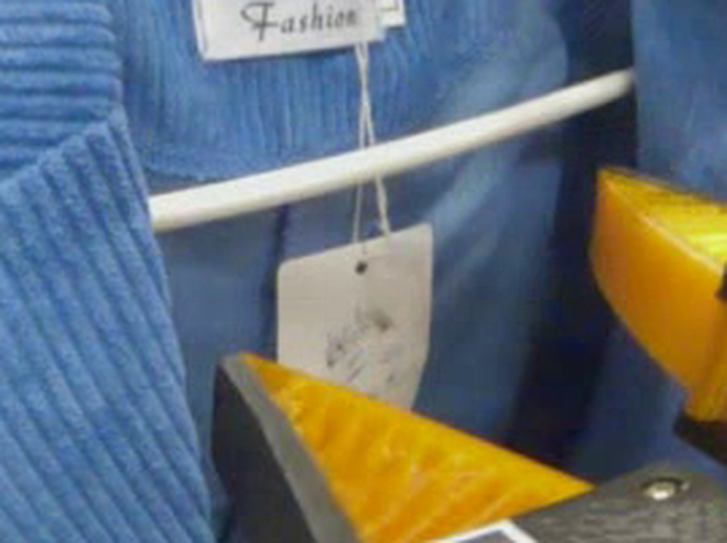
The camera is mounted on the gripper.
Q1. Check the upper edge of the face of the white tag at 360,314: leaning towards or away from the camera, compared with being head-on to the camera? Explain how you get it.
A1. Normal (right, down, forward): [0.63, 0.32, -0.70]
Result: towards

